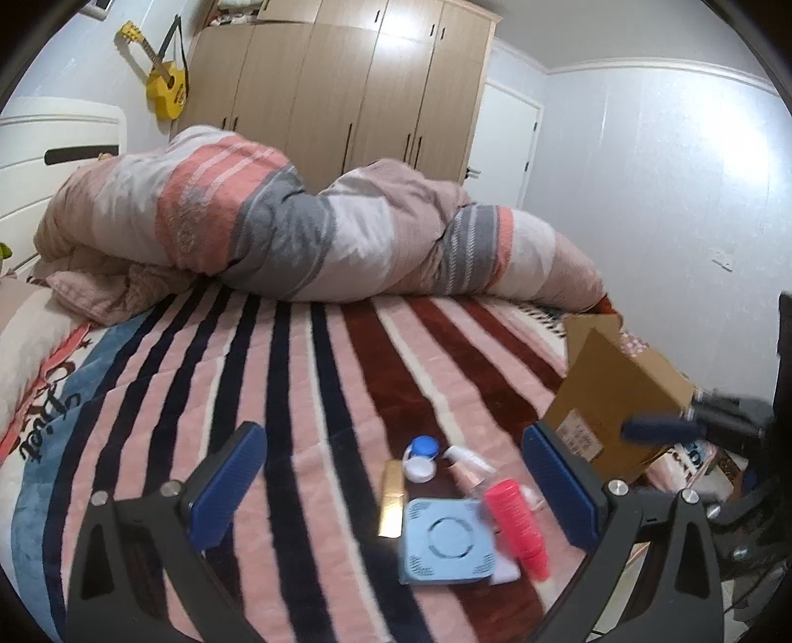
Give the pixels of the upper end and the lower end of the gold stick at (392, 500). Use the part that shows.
(395, 459) and (389, 540)
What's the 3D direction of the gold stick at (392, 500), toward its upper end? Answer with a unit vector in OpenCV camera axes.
(0.05, -0.51, 0.86)
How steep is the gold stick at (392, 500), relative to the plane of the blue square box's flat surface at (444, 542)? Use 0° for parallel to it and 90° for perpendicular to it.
0 deg
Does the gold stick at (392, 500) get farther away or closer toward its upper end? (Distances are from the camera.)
farther away
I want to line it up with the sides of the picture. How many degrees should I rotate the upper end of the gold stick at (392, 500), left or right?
turn it 4 deg left
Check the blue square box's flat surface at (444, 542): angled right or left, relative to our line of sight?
right
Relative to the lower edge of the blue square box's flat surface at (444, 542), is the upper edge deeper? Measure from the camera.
yes
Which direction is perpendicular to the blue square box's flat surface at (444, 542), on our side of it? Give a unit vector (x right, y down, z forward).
(0.19, -0.84, -0.51)
